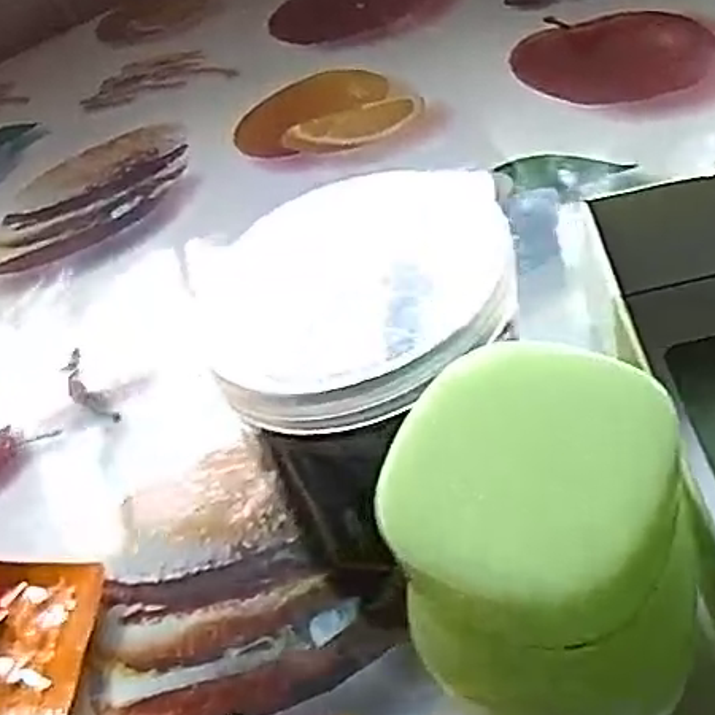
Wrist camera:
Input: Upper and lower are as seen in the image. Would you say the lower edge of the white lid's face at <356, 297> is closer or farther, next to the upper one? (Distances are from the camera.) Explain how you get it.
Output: Normal (right, down, forward): [-0.26, -0.69, -0.68]
Result: Closer
